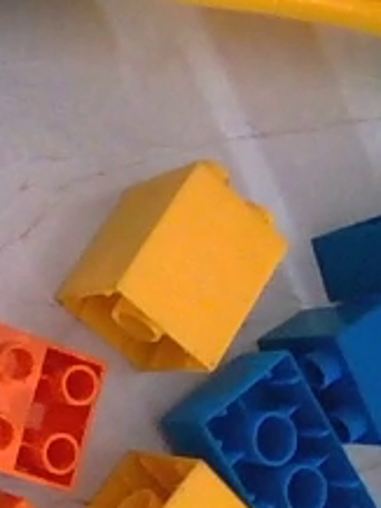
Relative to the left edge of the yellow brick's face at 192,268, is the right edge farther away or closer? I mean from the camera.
Farther away.

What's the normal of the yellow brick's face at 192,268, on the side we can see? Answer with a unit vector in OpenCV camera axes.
[0.55, -0.12, -0.83]

